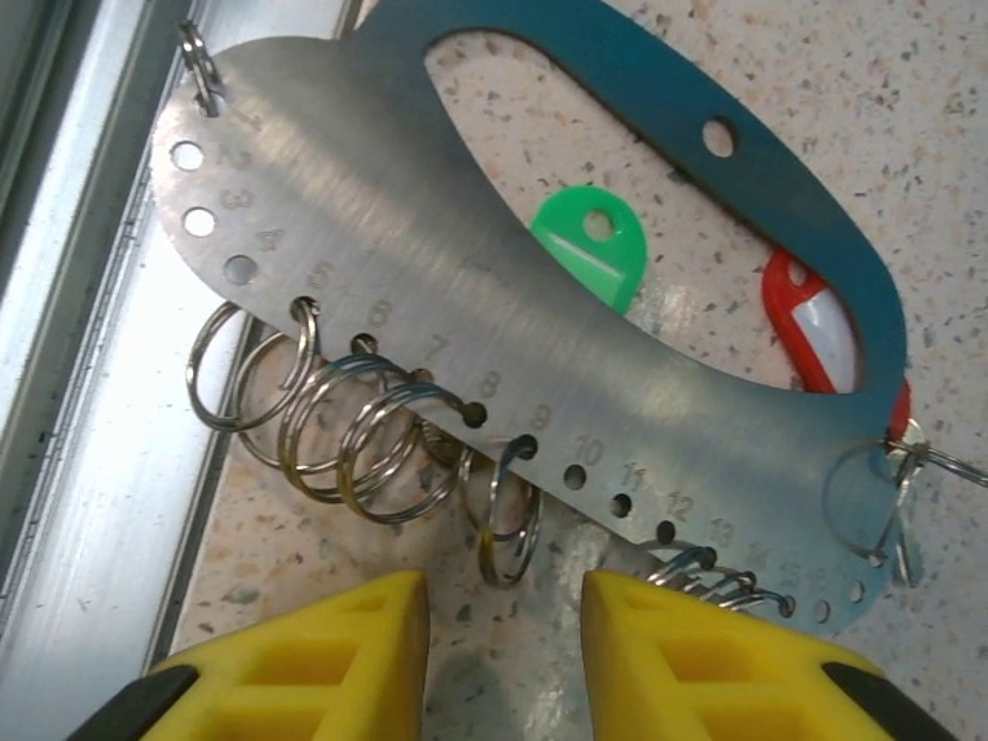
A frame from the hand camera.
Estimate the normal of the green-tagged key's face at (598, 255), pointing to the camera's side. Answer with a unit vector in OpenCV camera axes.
[0.29, -0.01, -0.96]
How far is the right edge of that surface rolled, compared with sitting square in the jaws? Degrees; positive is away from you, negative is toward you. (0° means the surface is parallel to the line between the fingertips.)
18
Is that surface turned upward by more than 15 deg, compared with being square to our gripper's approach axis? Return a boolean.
true
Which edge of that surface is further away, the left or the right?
the right edge
